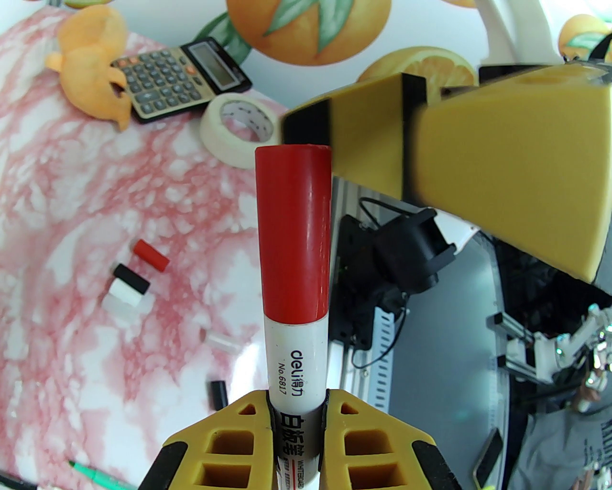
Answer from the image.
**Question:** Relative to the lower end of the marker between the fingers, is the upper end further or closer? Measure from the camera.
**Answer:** closer

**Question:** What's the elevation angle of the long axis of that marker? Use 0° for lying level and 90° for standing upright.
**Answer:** 33 degrees

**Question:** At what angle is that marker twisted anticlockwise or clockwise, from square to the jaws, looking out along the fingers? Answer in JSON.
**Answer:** {"direction": "anticlockwise", "degrees": 2}

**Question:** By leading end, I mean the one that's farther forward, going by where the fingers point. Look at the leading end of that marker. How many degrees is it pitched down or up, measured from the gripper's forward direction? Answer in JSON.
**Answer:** {"direction": "up", "degrees": 75}

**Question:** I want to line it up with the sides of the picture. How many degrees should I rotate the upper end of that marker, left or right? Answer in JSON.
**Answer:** {"turn": "right", "degrees": 1}

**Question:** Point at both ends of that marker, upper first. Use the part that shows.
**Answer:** (292, 145) and (300, 489)

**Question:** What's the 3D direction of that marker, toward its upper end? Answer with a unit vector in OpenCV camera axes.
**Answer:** x=-0.01, y=-0.98, z=-0.21

